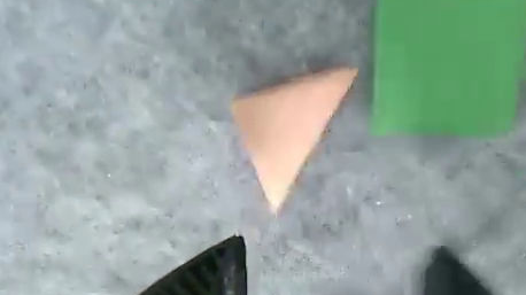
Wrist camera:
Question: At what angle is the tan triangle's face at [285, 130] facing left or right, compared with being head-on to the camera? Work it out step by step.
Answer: Normal (right, down, forward): x=-0.10, y=0.33, z=-0.94
Result: Left by 3°

